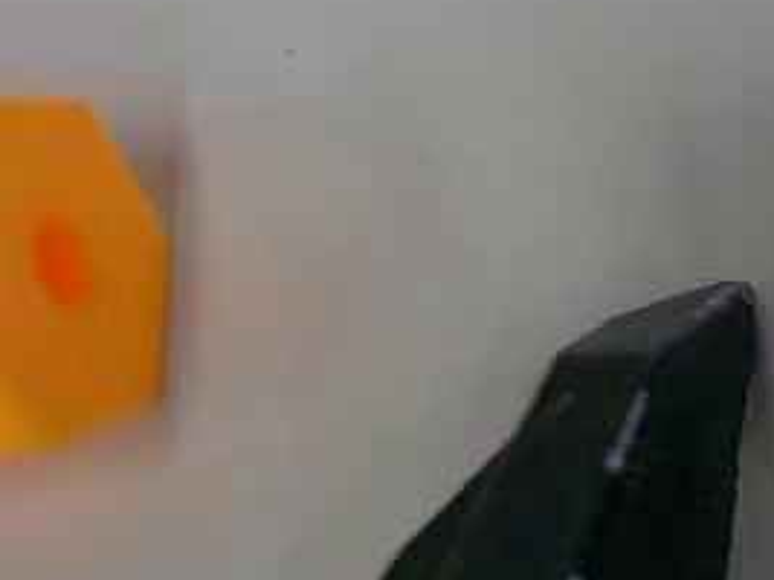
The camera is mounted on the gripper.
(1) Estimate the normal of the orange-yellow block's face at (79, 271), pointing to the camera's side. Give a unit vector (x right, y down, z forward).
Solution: x=0.90, y=-0.13, z=-0.42
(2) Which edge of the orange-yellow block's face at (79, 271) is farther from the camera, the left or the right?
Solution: the right edge
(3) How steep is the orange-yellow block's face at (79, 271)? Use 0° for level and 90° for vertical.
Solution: 85 degrees
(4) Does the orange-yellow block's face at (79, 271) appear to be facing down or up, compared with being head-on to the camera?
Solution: up
